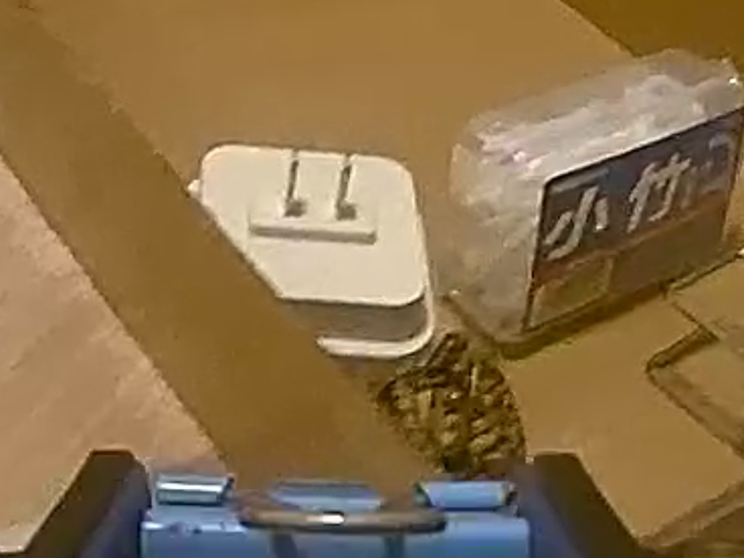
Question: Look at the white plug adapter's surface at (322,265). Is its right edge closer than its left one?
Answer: no

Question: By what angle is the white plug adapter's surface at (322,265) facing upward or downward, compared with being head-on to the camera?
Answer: up by 45°

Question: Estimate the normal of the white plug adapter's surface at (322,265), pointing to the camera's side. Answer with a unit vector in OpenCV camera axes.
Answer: (0.18, -0.70, -0.70)

